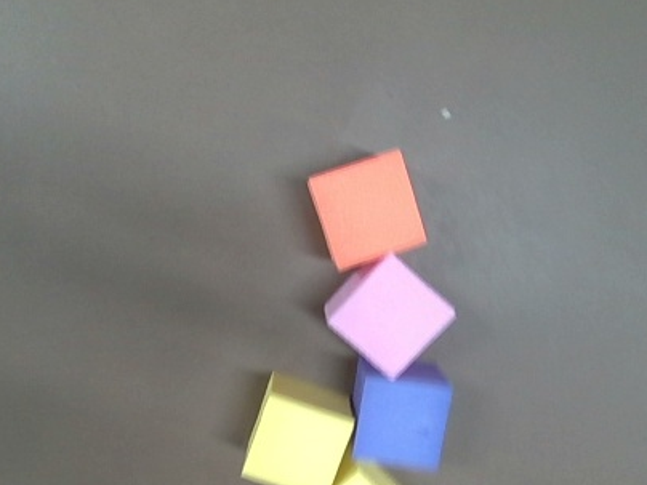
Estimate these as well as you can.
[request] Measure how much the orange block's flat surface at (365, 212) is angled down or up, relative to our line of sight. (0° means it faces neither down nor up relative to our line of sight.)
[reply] 4 degrees down
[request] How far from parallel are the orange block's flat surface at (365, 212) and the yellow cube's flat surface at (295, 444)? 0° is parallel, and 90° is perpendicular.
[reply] 5 degrees
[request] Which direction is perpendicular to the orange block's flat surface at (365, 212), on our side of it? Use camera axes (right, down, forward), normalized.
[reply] x=-0.04, y=0.12, z=-0.99
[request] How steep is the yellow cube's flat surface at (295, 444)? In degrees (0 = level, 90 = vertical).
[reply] 1 degree
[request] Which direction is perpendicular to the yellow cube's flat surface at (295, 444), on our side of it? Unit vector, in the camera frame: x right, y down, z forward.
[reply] x=0.02, y=0.05, z=-1.00
